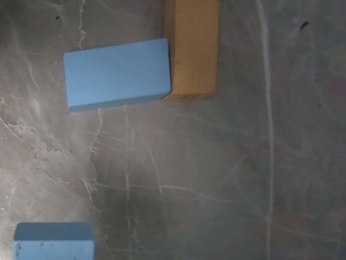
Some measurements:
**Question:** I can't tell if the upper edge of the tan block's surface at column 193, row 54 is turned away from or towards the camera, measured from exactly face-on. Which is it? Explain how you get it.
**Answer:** Normal (right, down, forward): x=0.52, y=-0.15, z=-0.84
Result: away from the camera

